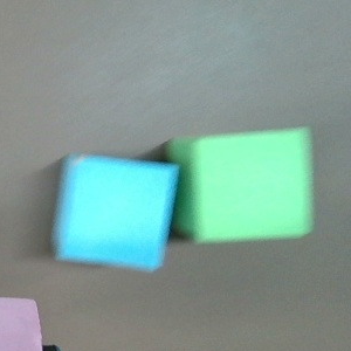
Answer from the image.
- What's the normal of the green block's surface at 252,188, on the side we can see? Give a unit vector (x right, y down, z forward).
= x=0.30, y=0.03, z=-0.95
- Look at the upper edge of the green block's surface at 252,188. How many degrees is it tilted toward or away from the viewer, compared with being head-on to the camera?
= 4° toward
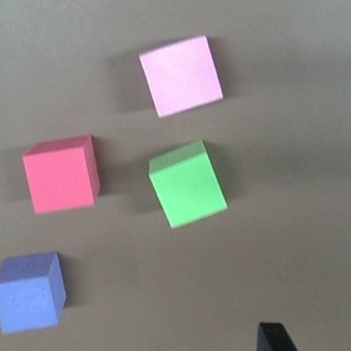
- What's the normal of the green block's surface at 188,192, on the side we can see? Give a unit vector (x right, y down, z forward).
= x=0.07, y=0.28, z=-0.96
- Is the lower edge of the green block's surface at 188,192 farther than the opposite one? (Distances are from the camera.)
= yep
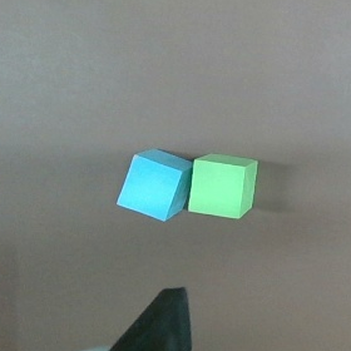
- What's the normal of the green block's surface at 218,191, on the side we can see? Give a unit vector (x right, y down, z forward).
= x=-0.35, y=0.12, z=-0.93
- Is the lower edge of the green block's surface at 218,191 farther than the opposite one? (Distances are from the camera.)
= yep
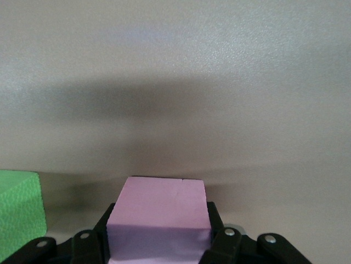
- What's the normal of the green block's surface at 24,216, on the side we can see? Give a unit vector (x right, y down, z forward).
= x=0.99, y=0.05, z=-0.09
